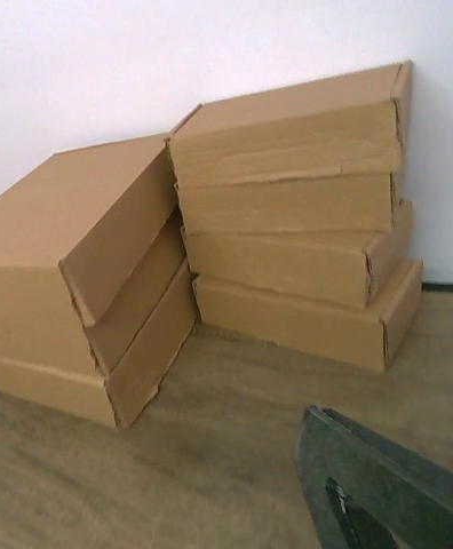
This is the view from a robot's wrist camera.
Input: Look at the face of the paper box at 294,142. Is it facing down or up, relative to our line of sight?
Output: Down
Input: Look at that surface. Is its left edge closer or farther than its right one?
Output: Farther
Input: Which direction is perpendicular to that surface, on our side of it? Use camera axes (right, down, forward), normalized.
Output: x=-0.34, y=0.46, z=-0.82
